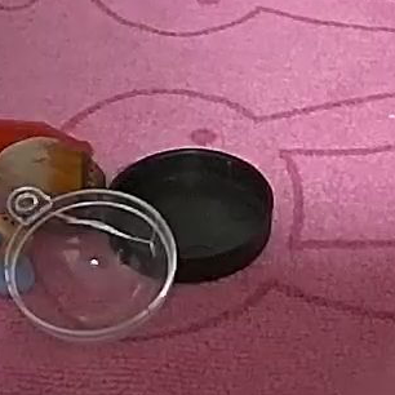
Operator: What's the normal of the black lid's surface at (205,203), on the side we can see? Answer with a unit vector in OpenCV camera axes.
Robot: [-0.01, -0.72, -0.70]
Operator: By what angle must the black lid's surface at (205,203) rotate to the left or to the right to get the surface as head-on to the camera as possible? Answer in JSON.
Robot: {"turn": "none", "degrees": 0}
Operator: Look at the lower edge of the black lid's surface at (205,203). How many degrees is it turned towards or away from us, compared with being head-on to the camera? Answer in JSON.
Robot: {"direction": "towards", "degrees": 45}
